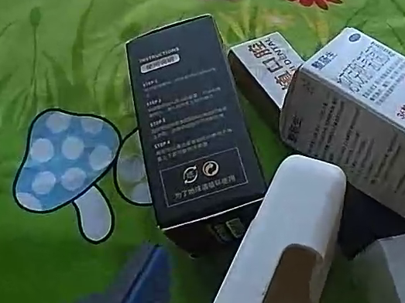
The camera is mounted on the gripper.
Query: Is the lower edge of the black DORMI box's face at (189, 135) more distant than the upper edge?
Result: No.
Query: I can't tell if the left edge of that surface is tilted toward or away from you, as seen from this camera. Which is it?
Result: Away from me.
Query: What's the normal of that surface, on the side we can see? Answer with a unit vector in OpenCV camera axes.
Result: [-0.22, -0.44, -0.87]
